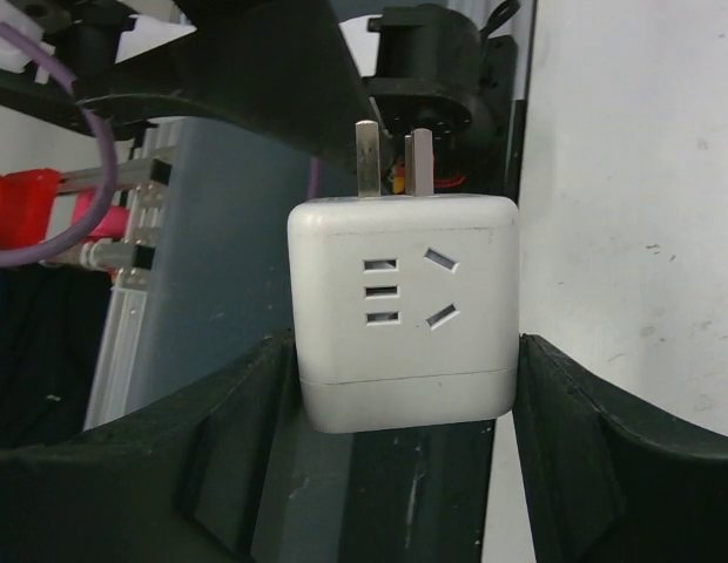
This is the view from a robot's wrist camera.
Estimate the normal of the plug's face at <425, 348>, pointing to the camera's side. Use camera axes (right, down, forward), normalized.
[0.03, 0.17, -0.99]
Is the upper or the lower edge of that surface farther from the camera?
The lower edge
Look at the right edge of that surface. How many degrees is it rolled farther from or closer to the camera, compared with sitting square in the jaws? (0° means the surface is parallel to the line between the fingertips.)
8° farther from the camera
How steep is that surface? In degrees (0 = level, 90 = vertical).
43°
